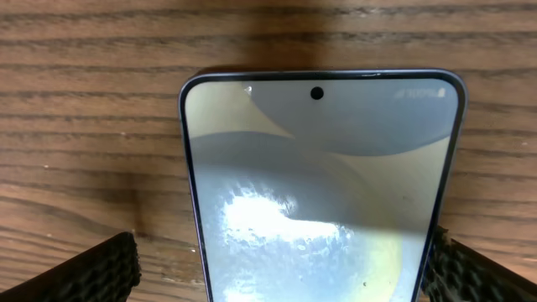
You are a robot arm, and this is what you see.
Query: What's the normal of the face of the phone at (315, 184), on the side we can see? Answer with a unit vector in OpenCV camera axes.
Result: (-0.09, 0.34, -0.94)
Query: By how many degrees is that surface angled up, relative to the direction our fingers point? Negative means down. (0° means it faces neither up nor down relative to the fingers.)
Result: 6
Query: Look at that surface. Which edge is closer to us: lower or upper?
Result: Upper.
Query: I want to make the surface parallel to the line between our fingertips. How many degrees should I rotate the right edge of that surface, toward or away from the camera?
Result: Turn it 5 degrees away from the camera.
